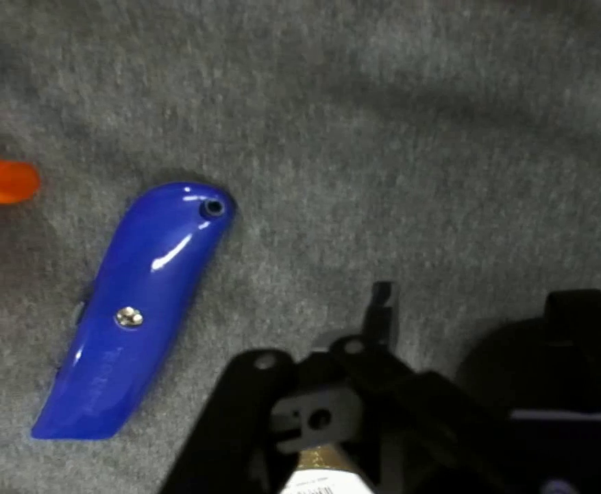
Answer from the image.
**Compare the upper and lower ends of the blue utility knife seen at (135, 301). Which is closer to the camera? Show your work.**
Ends: upper (194, 178); lower (67, 444)
Axis, lower to upper (right, down, forward): (0.44, -0.78, -0.44)
Result: The upper end

